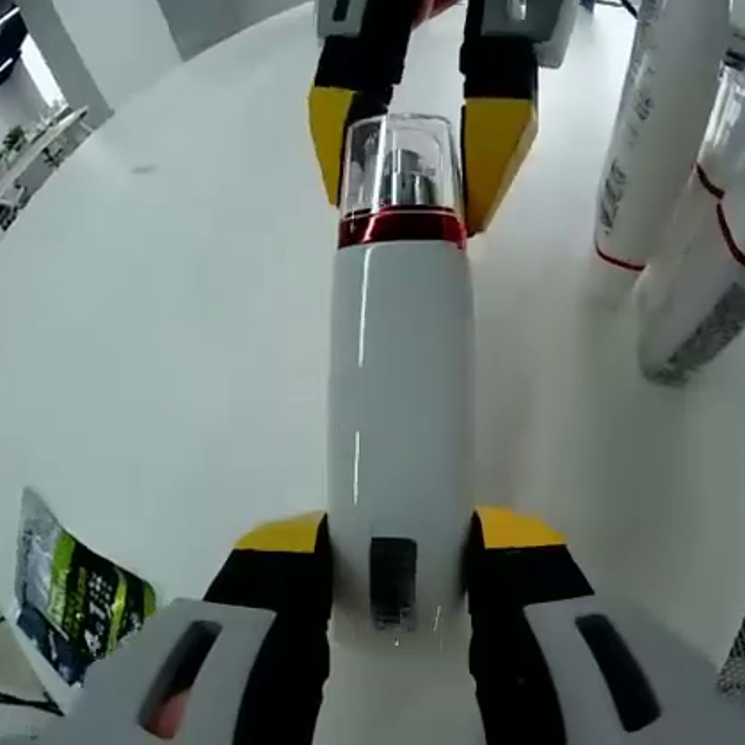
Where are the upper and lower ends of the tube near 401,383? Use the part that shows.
411,116 and 385,648
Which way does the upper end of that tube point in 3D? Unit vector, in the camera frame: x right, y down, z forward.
(0.06, -0.99, 0.12)
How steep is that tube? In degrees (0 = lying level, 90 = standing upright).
17 deg
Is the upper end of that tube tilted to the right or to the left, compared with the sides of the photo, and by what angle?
3 deg right
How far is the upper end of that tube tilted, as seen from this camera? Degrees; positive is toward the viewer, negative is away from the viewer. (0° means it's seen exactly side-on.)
-10
